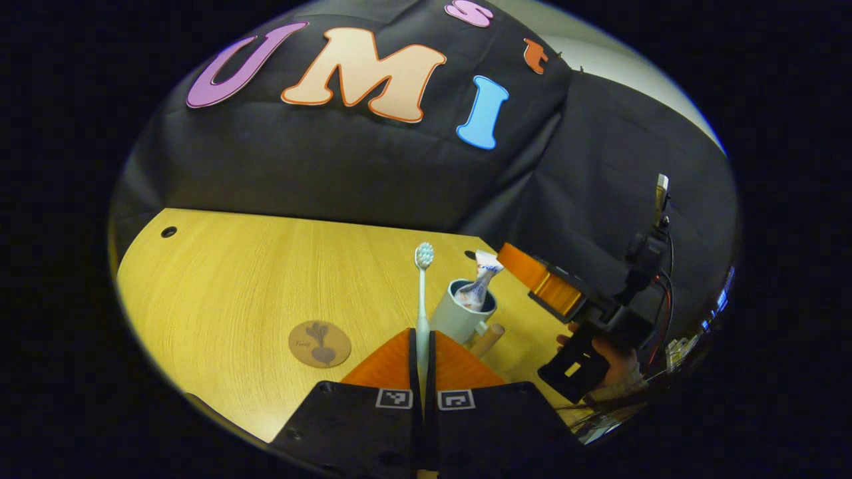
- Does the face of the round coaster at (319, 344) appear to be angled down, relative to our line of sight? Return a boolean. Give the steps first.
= Normal (right, down, forward): (0.34, -0.84, -0.42)
Result: False
